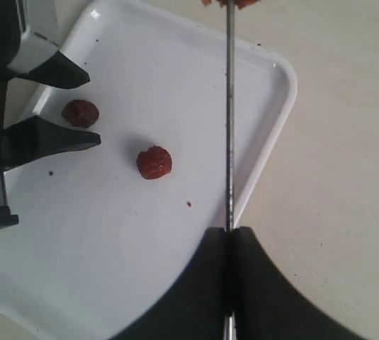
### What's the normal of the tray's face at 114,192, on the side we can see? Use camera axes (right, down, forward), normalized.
[-0.23, -0.16, -0.96]

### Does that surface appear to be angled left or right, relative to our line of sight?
Left.

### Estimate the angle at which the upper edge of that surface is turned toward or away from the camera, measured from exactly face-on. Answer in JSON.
{"direction": "away", "degrees": 7}

